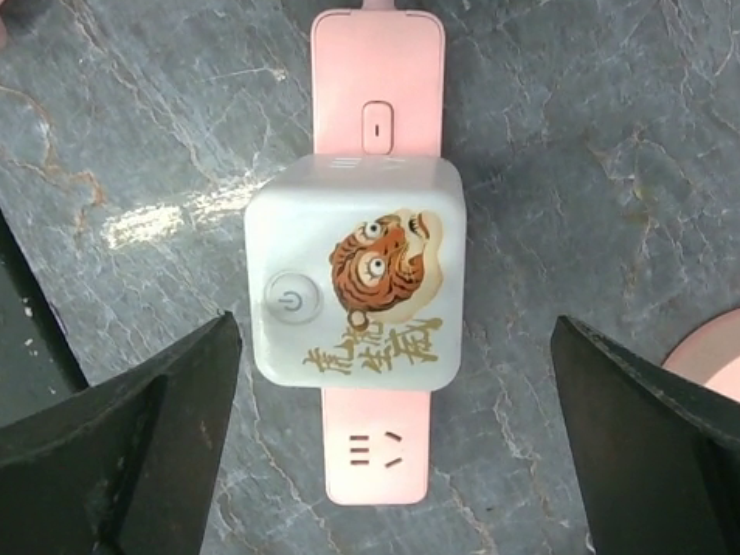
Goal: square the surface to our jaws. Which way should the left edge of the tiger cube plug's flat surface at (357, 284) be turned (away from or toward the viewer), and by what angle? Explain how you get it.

Normal (right, down, forward): [-0.11, 0.34, -0.94]
Line between the fingertips: [1.00, -0.01, -0.05]
Result: Turn it toward the viewer by 3 degrees

